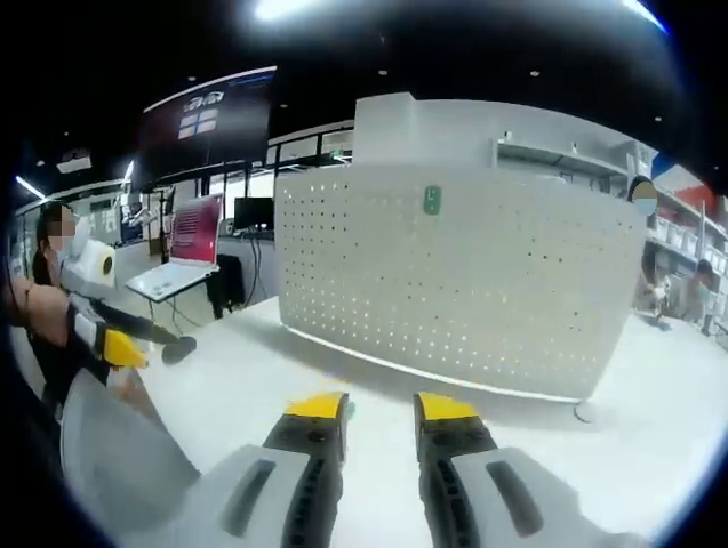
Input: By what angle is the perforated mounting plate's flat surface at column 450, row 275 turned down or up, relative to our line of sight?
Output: 14 degrees down
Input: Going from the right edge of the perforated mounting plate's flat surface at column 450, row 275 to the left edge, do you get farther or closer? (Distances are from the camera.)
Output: farther
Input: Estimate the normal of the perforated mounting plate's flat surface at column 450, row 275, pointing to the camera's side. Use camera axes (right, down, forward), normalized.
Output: (-0.47, 0.23, -0.85)
